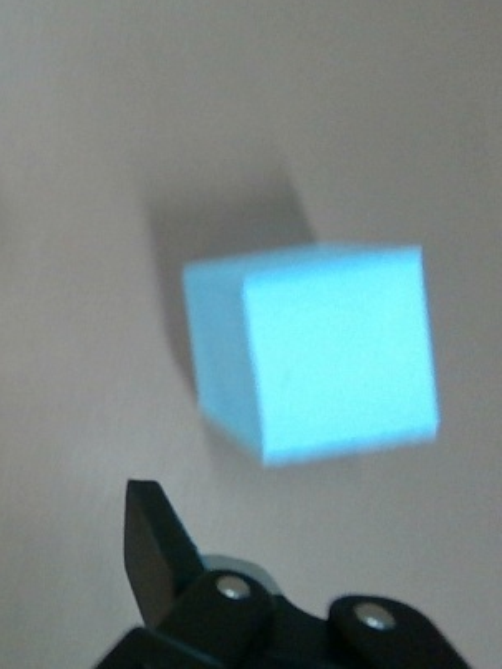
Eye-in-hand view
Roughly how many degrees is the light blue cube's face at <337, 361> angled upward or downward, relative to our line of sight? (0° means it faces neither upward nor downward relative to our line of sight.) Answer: Down by 13°.
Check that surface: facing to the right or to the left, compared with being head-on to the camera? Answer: Right.
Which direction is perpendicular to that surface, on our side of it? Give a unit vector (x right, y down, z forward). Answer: (0.40, 0.16, -0.90)
